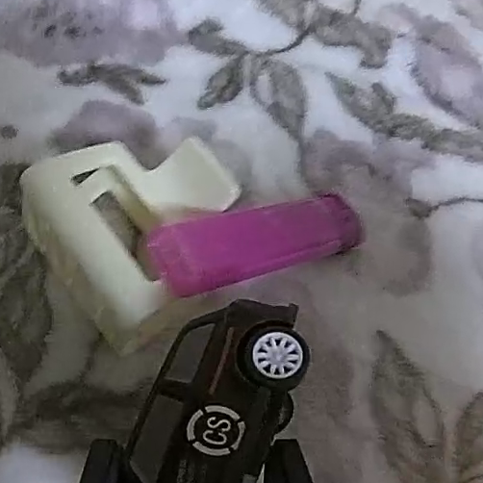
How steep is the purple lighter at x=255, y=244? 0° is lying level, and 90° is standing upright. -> 20°
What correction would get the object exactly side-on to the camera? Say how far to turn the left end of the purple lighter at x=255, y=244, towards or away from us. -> Turn it away from us by 48°
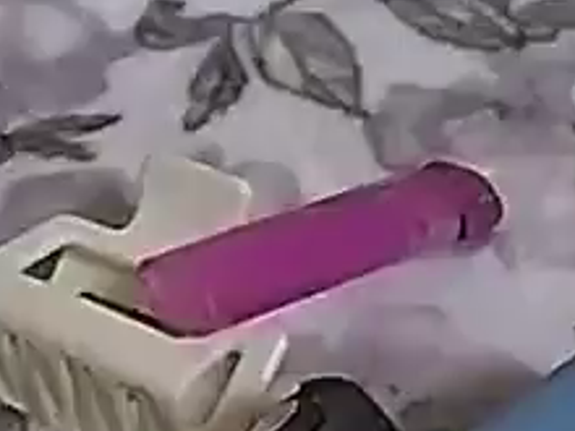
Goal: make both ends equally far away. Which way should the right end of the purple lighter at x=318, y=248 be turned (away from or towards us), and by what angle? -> Turn it towards us by 41°
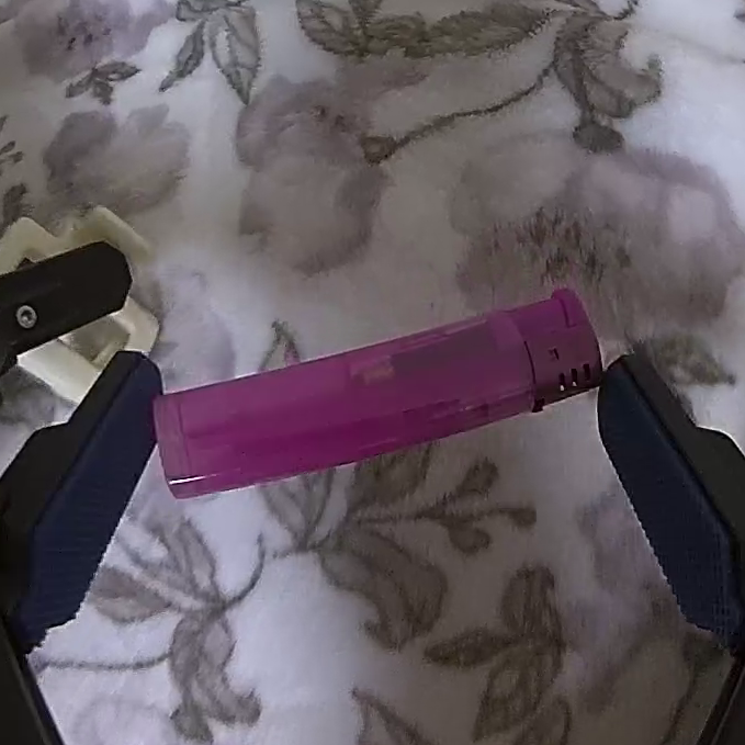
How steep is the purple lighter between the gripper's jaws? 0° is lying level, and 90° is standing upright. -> 18°
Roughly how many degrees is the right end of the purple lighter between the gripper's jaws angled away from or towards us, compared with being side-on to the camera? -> Away by 3°
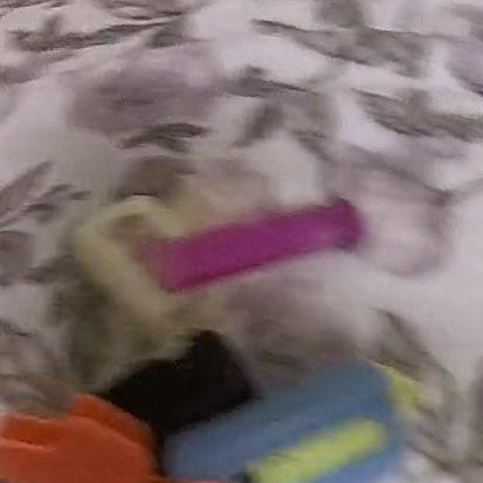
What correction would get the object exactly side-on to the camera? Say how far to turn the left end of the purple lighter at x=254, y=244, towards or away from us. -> Turn it away from us by 26°
